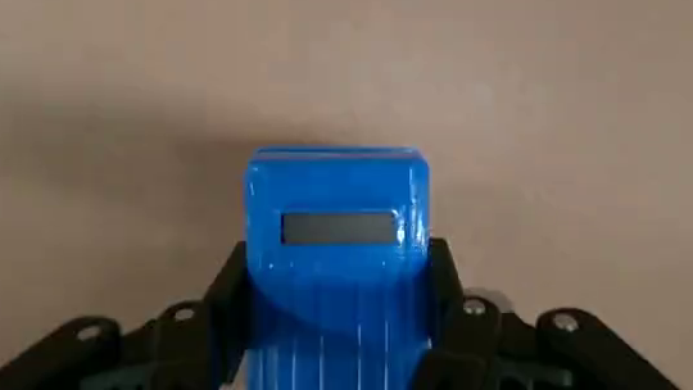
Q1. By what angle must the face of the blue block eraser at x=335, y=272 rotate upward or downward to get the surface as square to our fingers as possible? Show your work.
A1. Normal (right, down, forward): x=0.03, y=0.21, z=-0.98
Fingers: x=0.05, y=-0.33, z=0.94
Result: turn it down by 7°

